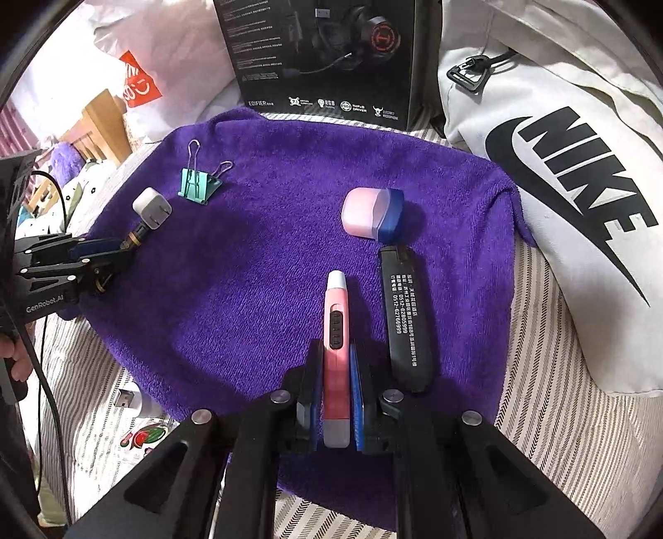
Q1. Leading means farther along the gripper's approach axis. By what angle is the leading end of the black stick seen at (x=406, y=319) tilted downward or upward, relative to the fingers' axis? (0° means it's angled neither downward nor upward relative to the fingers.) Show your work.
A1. Ends: upper (x=393, y=245); lower (x=415, y=393)
Axis, lower to upper (right, down, forward): [-0.04, -0.88, 0.48]
Fingers: [0.02, -0.21, 0.98]
Result: 49 degrees up

